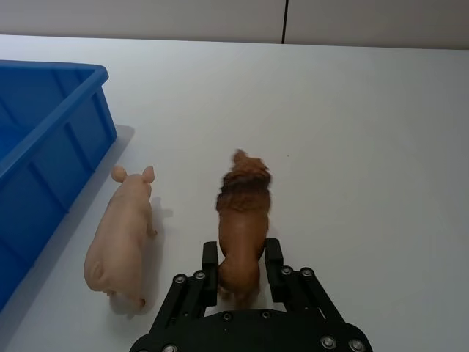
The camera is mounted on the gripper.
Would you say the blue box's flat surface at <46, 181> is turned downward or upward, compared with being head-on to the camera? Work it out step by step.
Normal (right, down, forward): x=0.99, y=0.13, z=-0.02
Result: down
